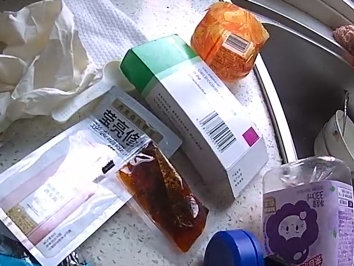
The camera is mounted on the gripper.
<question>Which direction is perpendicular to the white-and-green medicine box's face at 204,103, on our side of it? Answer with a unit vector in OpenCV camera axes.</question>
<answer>[0.47, -0.42, -0.78]</answer>
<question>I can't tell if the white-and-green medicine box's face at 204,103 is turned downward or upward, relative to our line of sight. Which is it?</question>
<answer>up</answer>
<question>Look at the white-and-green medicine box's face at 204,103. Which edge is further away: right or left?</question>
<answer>right</answer>
